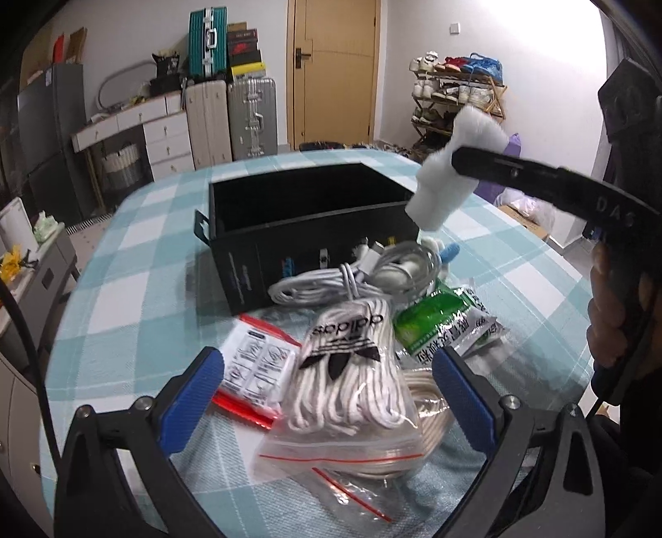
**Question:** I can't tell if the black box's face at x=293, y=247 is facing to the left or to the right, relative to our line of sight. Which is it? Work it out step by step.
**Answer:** Normal (right, down, forward): x=0.41, y=0.58, z=-0.71
Result: To the right.

